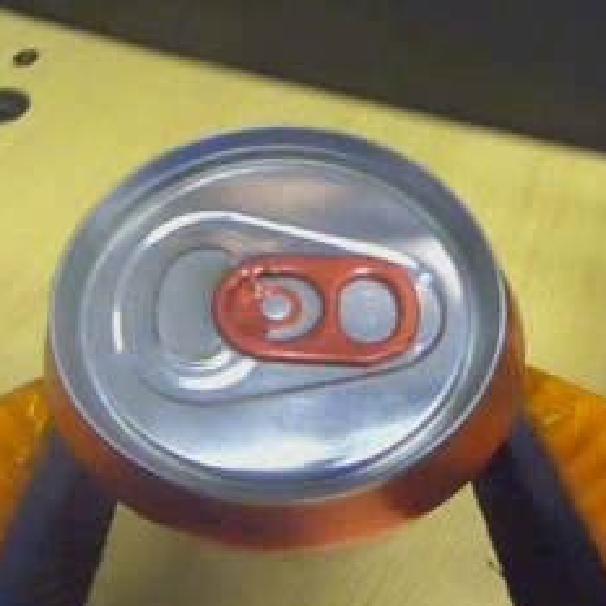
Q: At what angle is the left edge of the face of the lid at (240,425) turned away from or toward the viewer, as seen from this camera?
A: Away from the viewer by 4 degrees
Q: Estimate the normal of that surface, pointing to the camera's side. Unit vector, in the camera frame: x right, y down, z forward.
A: [0.00, -0.22, -0.98]
